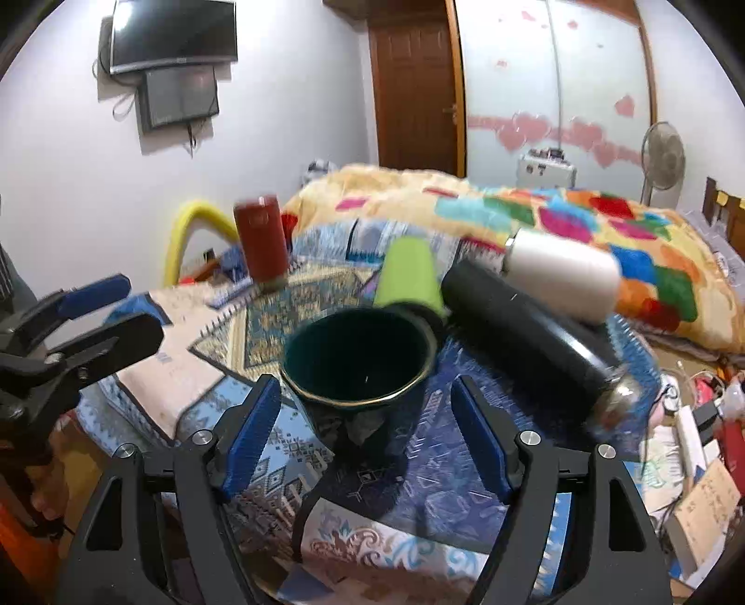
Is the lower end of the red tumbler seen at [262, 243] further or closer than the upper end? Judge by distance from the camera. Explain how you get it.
Ends: lower [272, 289]; upper [255, 197]
Axis, upper to lower (right, down, forward): (0.03, 0.85, 0.52)
Result: further
